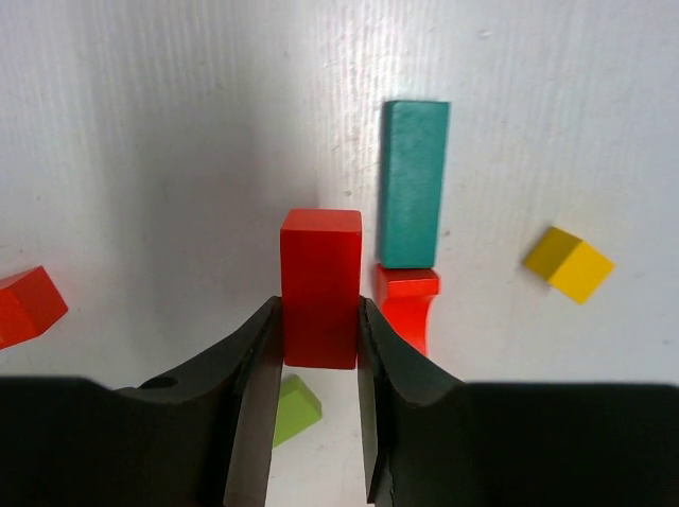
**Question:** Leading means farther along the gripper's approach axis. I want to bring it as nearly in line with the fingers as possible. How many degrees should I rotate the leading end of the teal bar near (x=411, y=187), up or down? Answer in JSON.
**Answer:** {"turn": "down", "degrees": 57}

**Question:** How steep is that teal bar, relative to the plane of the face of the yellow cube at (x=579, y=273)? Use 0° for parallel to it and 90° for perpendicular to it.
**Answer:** 1°

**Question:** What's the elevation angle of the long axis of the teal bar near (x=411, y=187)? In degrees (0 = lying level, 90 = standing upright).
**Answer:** 2°

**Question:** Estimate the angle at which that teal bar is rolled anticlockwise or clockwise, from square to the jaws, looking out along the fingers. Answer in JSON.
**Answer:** {"direction": "none", "degrees": 0}

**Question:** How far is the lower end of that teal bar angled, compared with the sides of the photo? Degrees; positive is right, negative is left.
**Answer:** -3

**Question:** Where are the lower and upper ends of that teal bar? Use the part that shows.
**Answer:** (x=406, y=269) and (x=415, y=101)

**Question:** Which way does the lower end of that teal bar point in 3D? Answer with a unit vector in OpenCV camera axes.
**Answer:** [0.00, 0.96, 0.28]

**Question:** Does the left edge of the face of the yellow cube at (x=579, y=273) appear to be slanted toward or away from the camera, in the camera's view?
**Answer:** toward

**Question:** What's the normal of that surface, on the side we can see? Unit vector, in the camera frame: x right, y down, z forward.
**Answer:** [0.08, 0.31, -0.95]

